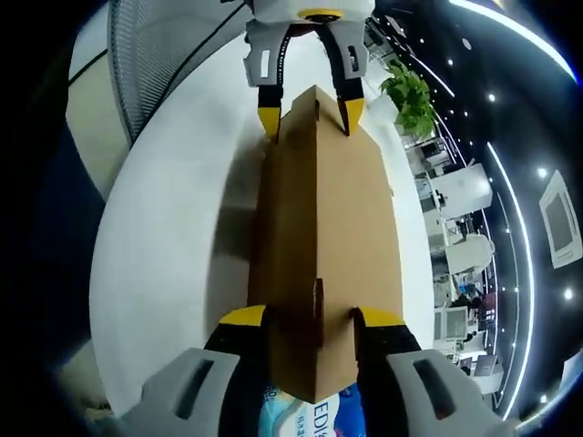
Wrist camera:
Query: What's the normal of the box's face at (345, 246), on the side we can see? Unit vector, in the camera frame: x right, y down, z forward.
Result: x=0.60, y=-0.30, z=-0.75
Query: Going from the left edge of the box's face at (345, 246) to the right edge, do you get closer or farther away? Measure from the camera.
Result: farther away
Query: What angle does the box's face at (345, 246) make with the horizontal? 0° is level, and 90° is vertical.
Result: 4°
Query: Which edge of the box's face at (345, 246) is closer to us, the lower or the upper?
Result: the lower edge
